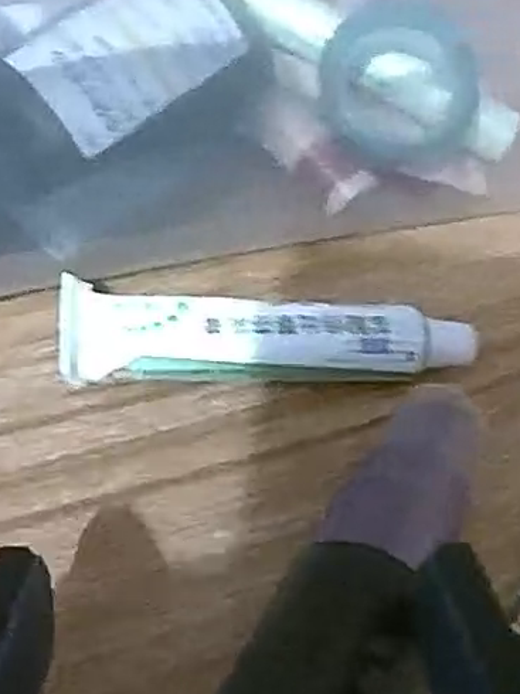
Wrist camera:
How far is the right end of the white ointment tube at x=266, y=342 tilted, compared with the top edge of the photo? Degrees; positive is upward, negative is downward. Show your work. Ends: right x=476, y=349; left x=55, y=334
Result: -2
